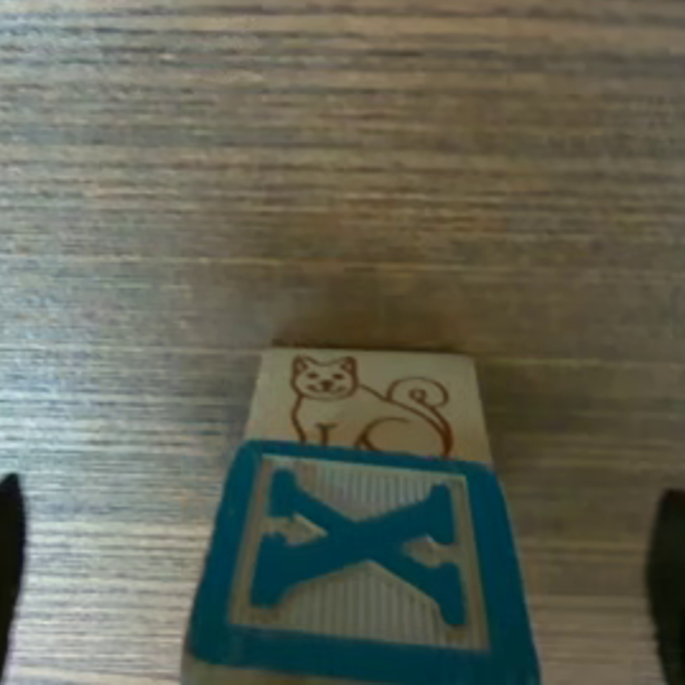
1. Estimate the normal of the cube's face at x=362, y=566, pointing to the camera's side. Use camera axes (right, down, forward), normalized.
(0.10, -0.87, -0.48)
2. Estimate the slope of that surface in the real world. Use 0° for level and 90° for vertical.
88 deg
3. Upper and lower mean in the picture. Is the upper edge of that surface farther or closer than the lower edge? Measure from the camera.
farther
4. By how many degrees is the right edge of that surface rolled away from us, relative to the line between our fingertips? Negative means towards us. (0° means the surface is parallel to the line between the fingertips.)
5
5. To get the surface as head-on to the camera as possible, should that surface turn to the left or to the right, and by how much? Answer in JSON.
{"turn": "left", "degrees": 9}
